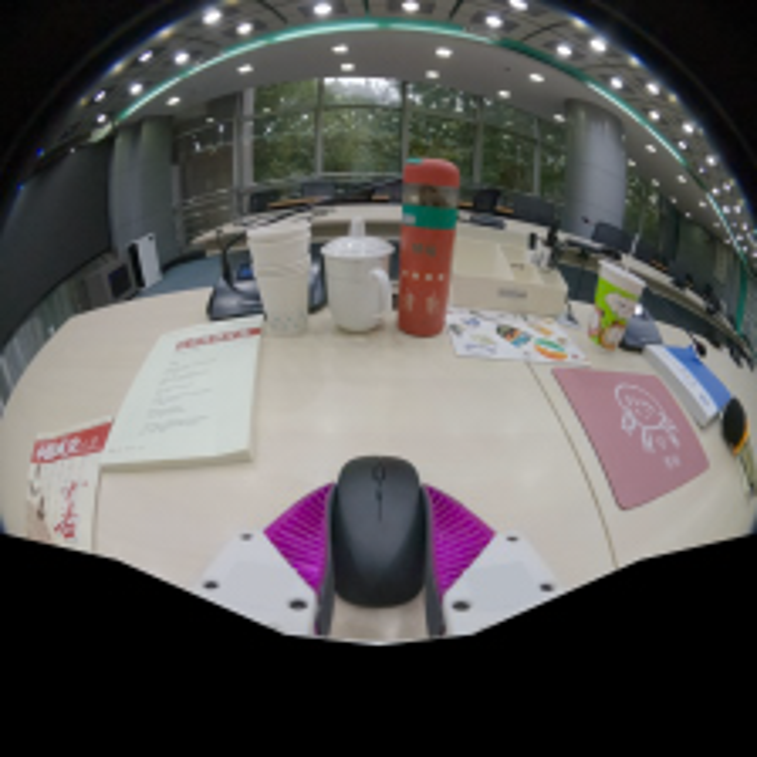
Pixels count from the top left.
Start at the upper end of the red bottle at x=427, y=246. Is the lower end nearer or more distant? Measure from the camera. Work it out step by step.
Ends: lower x=419, y=336; upper x=432, y=159
Axis, upper to lower (right, down, forward): (-0.03, 0.82, 0.57)
Result: More distant.
